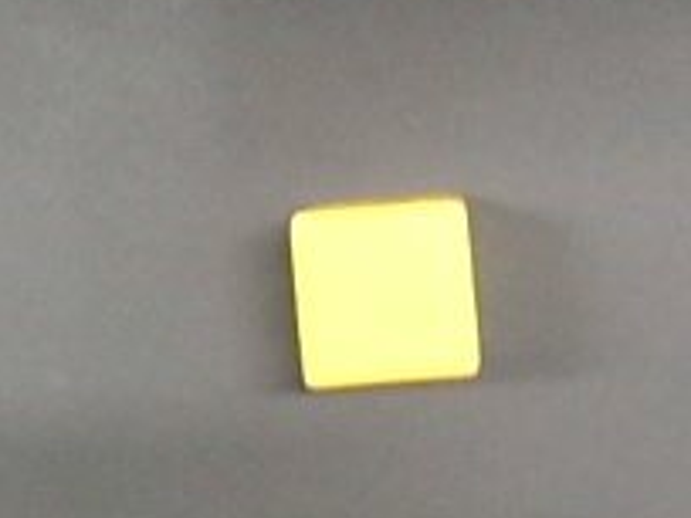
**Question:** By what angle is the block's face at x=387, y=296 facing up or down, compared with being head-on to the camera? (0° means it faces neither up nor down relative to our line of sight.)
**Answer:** 5° down

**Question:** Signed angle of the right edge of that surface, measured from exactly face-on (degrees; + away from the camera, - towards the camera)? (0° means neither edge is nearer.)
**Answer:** -2

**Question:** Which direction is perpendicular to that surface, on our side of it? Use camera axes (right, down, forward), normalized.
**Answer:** x=-0.07, y=0.05, z=-1.00

